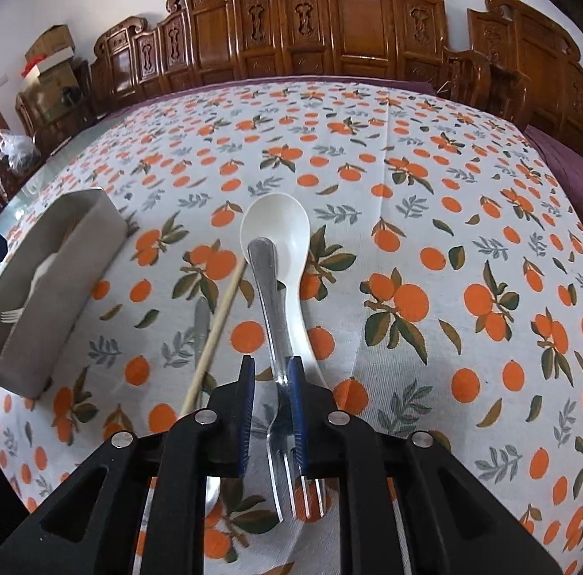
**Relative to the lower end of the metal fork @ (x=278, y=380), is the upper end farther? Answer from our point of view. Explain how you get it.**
Ends: upper (x=266, y=237); lower (x=289, y=521)
Axis, lower to upper (right, down, forward): (-0.11, -0.88, 0.47)
Result: Yes.

